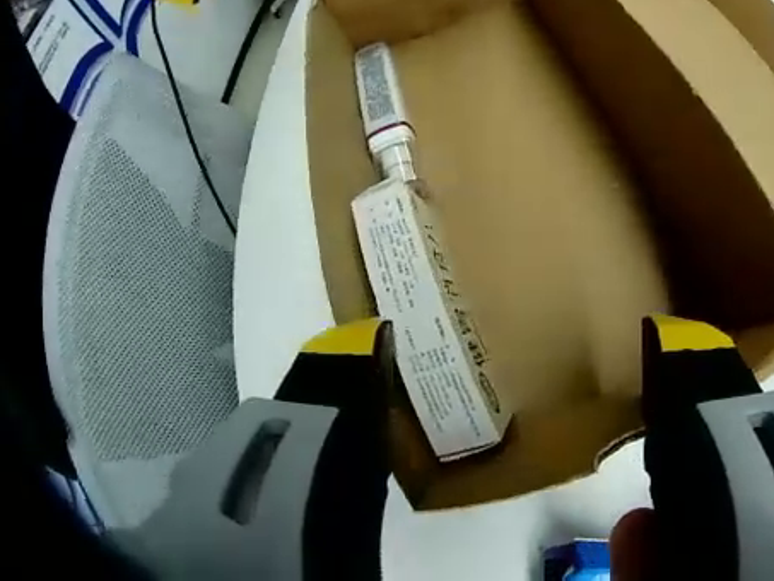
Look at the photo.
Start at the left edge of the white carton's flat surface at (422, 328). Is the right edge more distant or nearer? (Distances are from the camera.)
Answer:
nearer
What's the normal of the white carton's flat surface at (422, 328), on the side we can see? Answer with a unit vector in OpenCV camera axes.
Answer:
x=-0.41, y=-0.11, z=-0.91
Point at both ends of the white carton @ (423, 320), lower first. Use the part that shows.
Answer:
(480, 450) and (380, 182)
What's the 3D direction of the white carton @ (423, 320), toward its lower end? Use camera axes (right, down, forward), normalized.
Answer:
x=0.28, y=0.94, z=-0.22
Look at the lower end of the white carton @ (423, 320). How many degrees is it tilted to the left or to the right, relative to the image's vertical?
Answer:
20 degrees right
